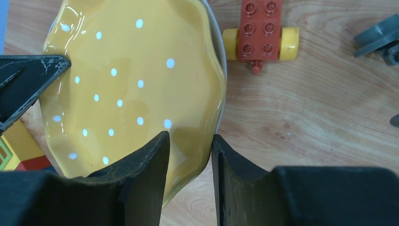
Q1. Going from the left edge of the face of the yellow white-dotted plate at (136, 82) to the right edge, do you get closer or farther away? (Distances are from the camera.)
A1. closer

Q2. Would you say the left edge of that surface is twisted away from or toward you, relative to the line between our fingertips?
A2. away

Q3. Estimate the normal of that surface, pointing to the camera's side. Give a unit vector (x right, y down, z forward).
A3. [-0.43, 0.07, -0.90]

